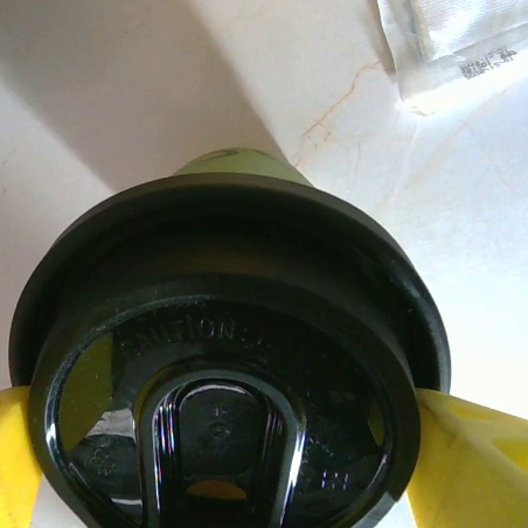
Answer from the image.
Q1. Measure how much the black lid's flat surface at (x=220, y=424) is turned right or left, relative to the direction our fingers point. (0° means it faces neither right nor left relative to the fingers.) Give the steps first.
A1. Normal (right, down, forward): (0.04, 0.43, -0.90)
Fingers: (-0.08, -0.48, 0.87)
Result: left by 2°

